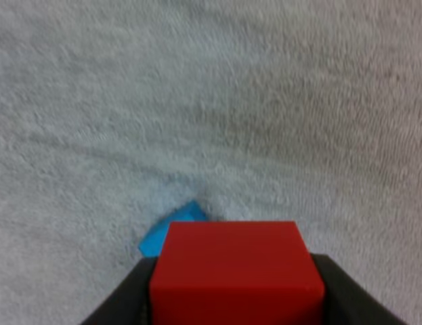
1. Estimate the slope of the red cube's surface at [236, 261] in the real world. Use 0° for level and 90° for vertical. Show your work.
Normal (right, down, forward): (0.02, -0.96, -0.27)
Up: (-0.03, 0.17, -0.98)
Result: 84 degrees.
